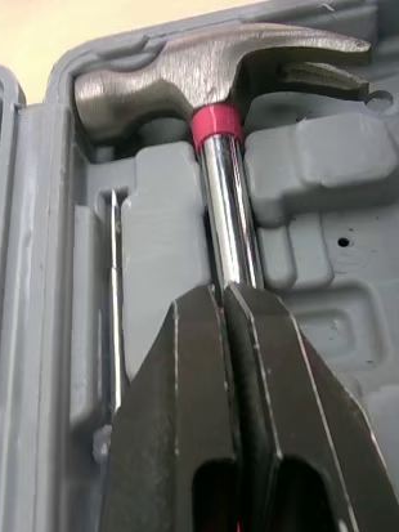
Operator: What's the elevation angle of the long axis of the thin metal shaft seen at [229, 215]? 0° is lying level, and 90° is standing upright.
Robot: 8 degrees
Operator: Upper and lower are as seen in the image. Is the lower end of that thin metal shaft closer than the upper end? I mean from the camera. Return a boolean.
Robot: True
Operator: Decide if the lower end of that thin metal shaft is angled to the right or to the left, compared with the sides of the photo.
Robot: Right
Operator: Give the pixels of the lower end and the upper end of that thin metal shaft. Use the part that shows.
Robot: [244, 291] and [214, 135]
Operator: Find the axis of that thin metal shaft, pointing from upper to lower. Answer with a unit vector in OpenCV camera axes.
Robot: x=0.15, y=0.91, z=-0.38
